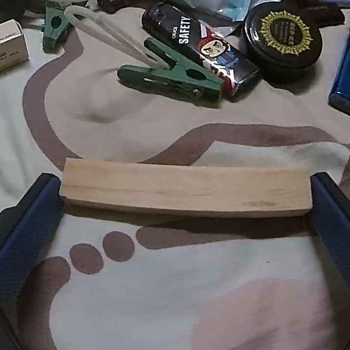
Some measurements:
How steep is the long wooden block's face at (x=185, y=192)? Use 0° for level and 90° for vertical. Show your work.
Normal (right, down, forward): [-0.06, -0.35, -0.94]
Up: [0.00, -0.45, -0.89]
Result: 7 deg
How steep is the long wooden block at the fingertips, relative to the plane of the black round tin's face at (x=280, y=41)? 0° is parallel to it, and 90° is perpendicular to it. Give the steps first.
Ends: right (x=312, y=193); left (x=61, y=179)
Axis, left to right (right, down, forward): [0.99, 0.06, -0.09]
Other normal: [-0.03, -0.15, -0.99]
Result: 2 deg
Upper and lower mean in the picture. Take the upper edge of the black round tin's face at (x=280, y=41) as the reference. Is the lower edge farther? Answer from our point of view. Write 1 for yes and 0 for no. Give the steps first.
Normal (right, down, forward): [-0.03, -0.15, -0.99]
Result: 0
